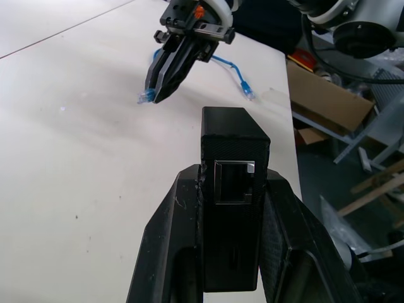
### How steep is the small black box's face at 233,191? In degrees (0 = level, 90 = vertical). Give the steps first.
Normal (right, down, forward): x=0.03, y=0.11, z=-0.99
Up: x=0.32, y=-0.68, z=-0.67
Result: 54°.

